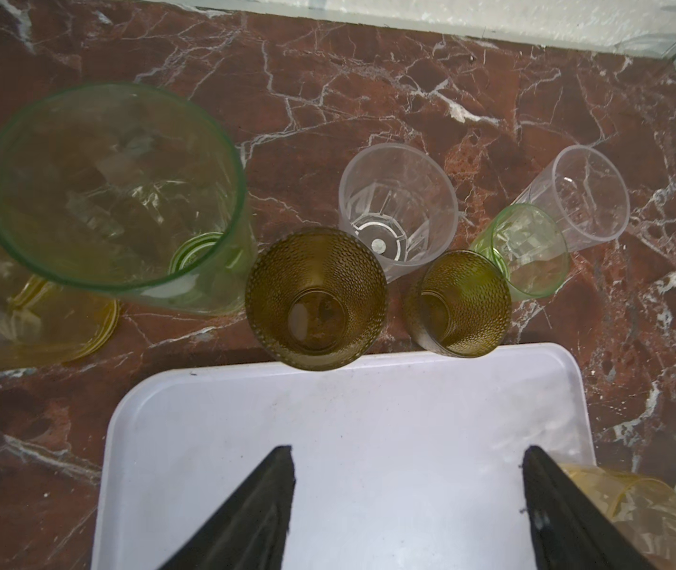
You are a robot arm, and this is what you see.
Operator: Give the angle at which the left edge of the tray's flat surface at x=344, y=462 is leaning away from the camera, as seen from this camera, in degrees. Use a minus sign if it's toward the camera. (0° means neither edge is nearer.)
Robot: -7
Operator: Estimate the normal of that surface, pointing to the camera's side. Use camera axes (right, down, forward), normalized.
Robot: [0.09, -0.22, -0.97]
